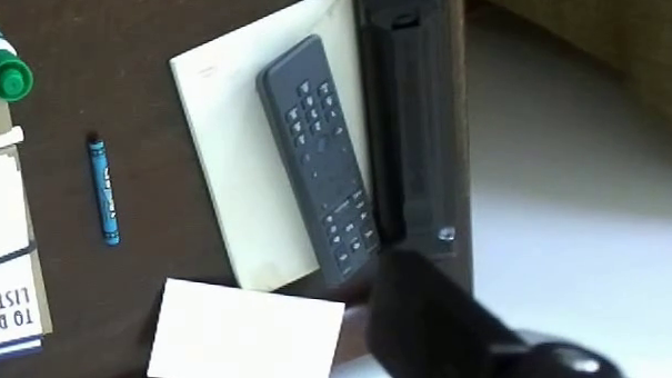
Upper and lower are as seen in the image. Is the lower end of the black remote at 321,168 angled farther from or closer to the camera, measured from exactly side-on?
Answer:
farther from the camera
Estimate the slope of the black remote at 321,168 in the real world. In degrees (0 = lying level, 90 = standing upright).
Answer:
2°
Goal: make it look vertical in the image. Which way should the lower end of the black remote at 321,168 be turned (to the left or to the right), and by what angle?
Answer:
turn it 16° to the left
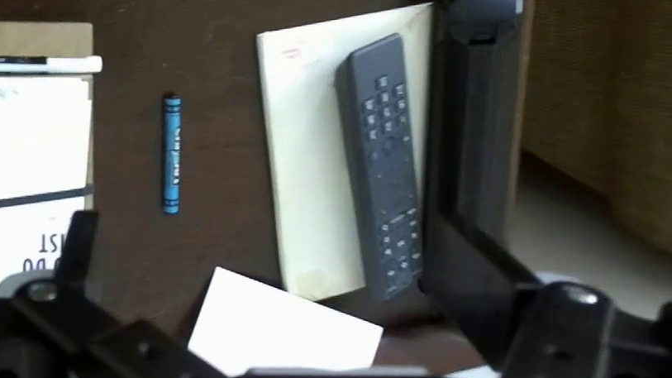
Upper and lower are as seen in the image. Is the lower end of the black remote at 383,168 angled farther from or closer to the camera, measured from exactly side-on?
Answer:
farther from the camera
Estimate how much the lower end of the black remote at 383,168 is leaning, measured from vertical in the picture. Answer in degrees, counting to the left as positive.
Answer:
-6
